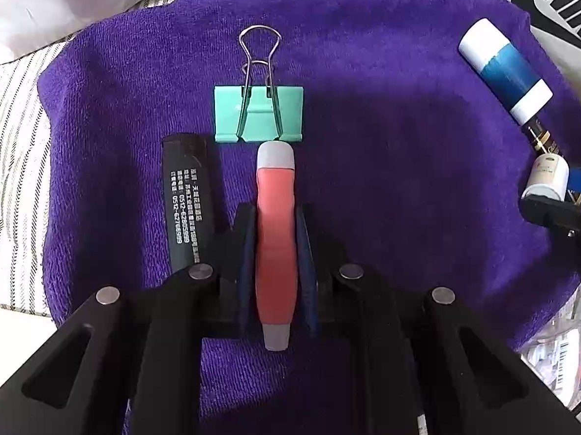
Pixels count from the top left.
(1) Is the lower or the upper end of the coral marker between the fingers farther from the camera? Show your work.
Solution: Ends: upper (276, 141); lower (276, 351)
Axis, lower to upper (right, down, forward): [-0.02, -0.97, 0.23]
Result: upper
